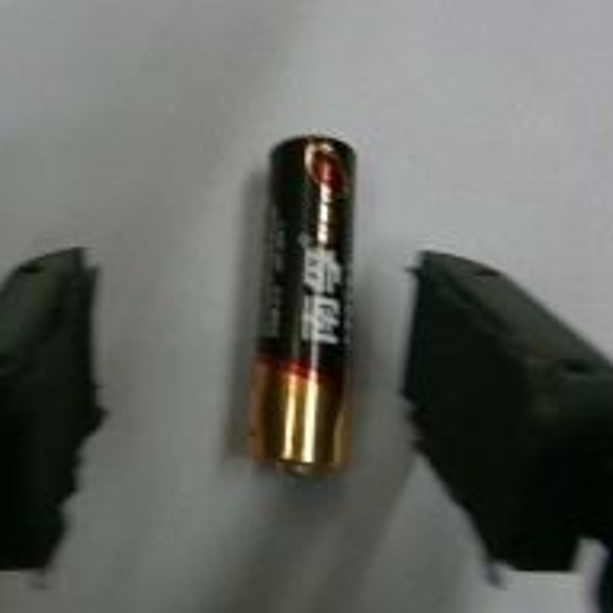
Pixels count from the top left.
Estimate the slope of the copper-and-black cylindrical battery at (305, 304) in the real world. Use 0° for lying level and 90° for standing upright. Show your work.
Ends: upper (315, 136); lower (294, 473)
Axis, lower to upper (right, down, forward): x=0.06, y=-0.99, z=0.16
Up: x=0.12, y=-0.20, z=-0.97
Result: 3 degrees.
